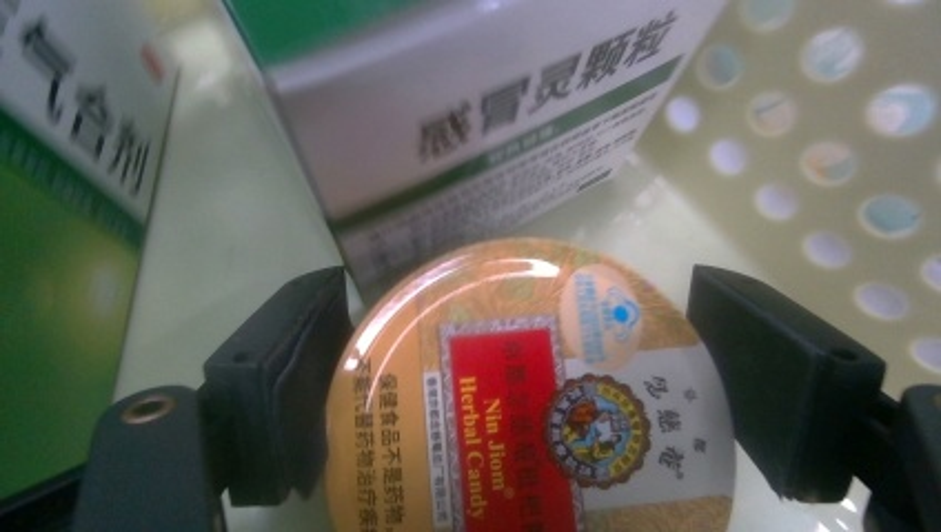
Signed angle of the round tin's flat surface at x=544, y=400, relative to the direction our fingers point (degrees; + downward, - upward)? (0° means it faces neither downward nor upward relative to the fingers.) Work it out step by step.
Normal (right, down, forward): (0.03, -0.24, -0.97)
Fingers: (0.00, -0.32, 0.95)
Result: -33
